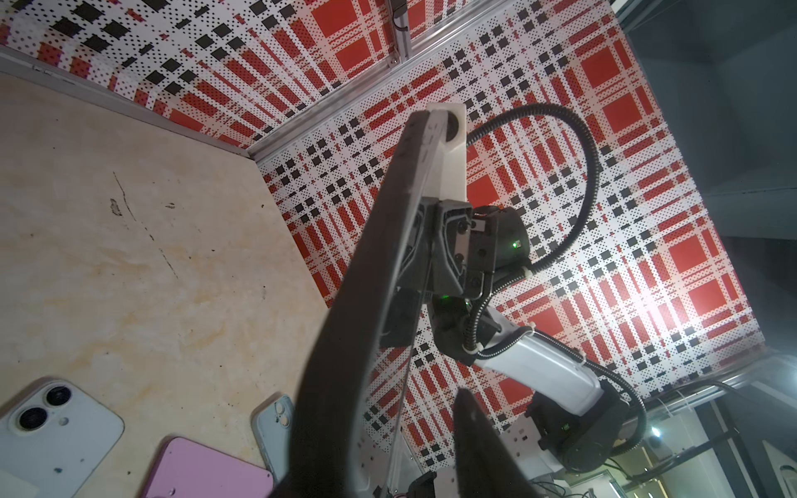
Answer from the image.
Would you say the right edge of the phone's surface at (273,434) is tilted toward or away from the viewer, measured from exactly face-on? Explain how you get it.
Normal (right, down, forward): (0.88, -0.46, -0.13)
Result: Away.
